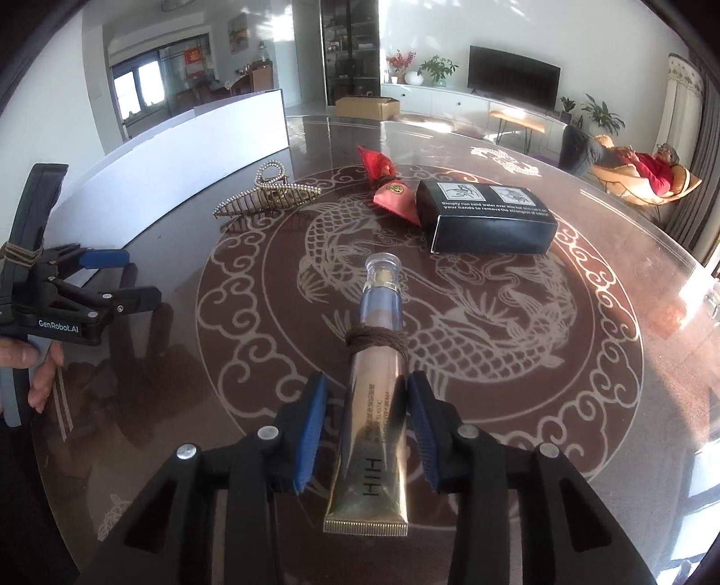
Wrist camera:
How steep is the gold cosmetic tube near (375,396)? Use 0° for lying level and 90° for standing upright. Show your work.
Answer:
Ends: upper (383,254); lower (364,536)
Axis, lower to upper (right, down, forward): x=0.09, y=-0.77, z=0.63
Up: x=-0.04, y=-0.67, z=-0.74
Result: 2°.
